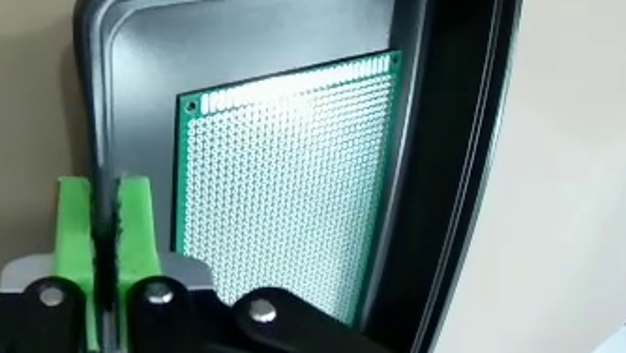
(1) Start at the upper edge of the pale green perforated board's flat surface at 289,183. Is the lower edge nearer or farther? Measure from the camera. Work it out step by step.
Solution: Normal (right, down, forward): x=0.57, y=0.47, z=-0.68
Result: farther
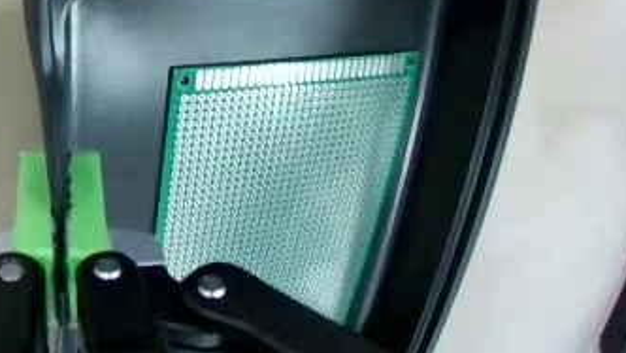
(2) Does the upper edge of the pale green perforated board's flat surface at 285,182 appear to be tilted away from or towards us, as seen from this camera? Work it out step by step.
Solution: Normal (right, down, forward): x=0.43, y=0.53, z=-0.73
Result: towards us
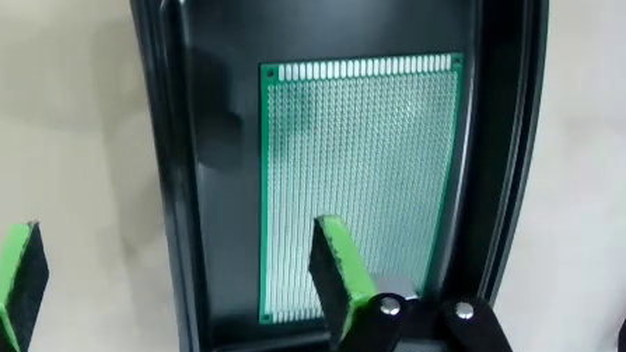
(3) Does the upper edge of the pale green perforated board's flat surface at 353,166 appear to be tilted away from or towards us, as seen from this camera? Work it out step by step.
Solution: Normal (right, down, forward): x=0.25, y=0.47, z=-0.85
Result: towards us
